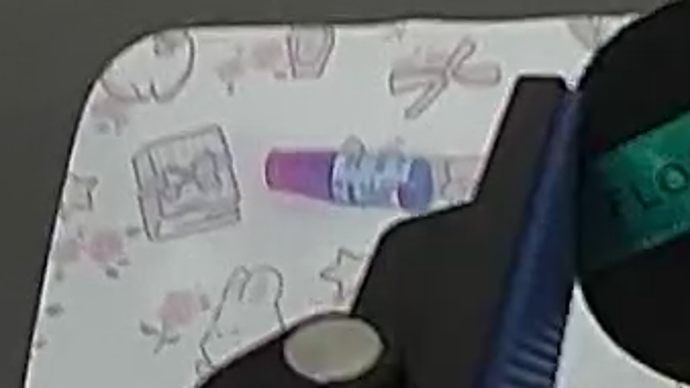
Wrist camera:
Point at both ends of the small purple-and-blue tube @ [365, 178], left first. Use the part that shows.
[262, 172] and [468, 183]
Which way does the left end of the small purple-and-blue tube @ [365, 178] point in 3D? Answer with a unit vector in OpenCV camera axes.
[-0.96, -0.04, 0.28]
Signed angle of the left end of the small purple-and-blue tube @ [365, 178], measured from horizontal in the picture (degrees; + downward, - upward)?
-3
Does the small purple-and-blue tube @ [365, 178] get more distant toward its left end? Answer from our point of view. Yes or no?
yes
